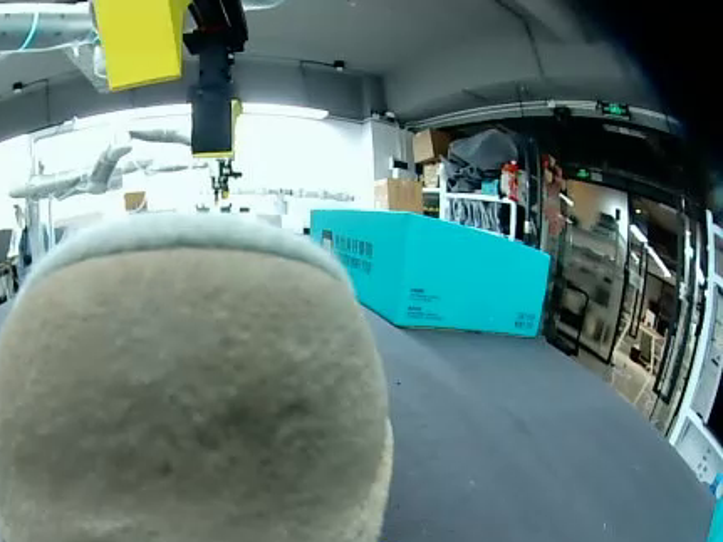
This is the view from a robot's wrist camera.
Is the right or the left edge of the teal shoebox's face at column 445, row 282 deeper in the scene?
the right edge
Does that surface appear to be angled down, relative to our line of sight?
yes
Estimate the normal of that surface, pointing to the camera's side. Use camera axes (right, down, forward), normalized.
[0.41, 0.18, -0.89]
